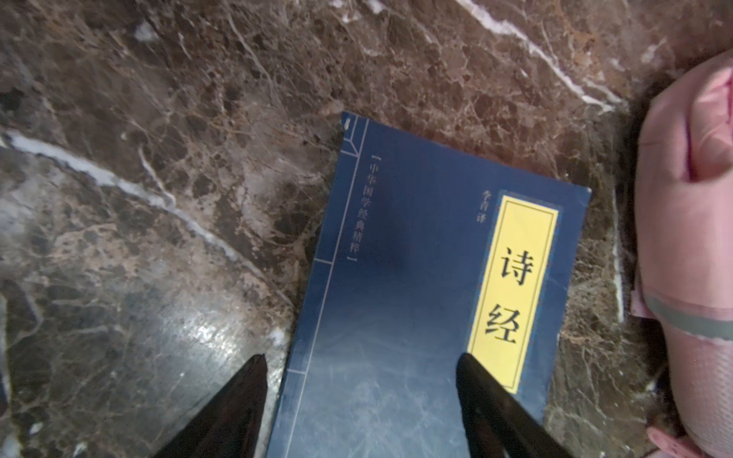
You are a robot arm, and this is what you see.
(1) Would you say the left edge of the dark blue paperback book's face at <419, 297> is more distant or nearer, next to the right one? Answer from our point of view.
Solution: nearer
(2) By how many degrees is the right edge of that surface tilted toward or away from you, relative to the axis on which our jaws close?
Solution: away by 6°
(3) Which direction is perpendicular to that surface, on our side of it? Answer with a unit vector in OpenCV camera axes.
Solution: x=0.14, y=0.04, z=-0.99
